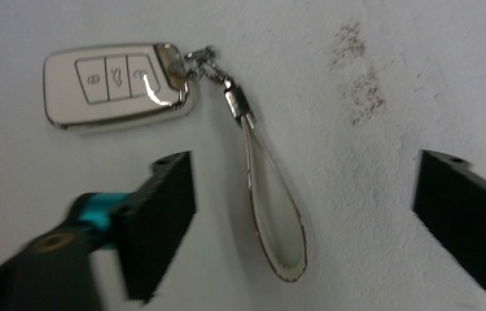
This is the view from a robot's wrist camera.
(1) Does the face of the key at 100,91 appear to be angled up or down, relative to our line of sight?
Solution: Up
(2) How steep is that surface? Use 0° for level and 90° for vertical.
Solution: 4 degrees
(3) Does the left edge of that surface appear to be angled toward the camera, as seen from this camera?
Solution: No
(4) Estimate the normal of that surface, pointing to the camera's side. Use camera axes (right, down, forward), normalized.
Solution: [-0.09, -0.15, -0.98]
